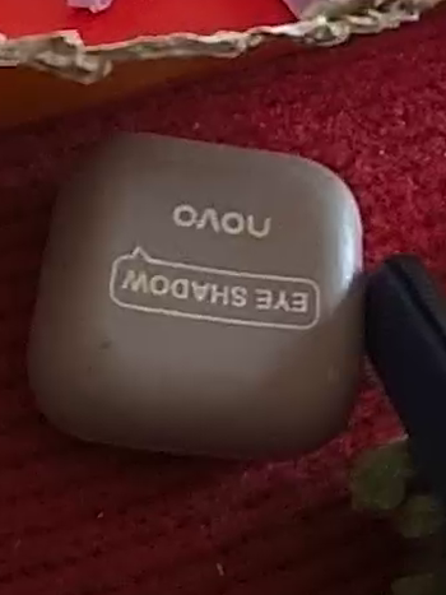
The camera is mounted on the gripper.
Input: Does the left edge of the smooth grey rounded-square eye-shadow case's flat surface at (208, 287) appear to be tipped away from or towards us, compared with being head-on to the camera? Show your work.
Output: Normal (right, down, forward): (0.21, -0.35, -0.92)
Result: Towards us.
